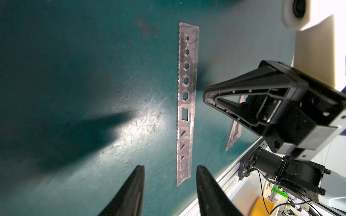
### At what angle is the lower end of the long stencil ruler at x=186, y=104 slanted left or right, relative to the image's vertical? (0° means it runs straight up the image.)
2° left

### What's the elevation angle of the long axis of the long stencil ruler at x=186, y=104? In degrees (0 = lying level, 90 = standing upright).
0°

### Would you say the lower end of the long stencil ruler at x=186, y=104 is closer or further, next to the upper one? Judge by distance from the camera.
further

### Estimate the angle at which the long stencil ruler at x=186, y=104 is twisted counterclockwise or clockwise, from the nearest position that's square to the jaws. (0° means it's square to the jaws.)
0°

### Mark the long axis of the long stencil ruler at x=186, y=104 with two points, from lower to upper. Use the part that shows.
x=183, y=186 and x=188, y=22

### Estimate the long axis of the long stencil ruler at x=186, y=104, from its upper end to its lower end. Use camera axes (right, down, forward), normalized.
(0.00, 0.95, 0.31)

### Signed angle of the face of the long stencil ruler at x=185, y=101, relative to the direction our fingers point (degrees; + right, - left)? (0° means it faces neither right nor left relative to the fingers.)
38

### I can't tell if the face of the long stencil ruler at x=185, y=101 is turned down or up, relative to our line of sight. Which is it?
down

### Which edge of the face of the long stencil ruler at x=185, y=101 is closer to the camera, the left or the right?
the left edge

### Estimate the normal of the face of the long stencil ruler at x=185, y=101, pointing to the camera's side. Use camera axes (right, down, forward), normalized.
(0.62, 0.24, -0.75)

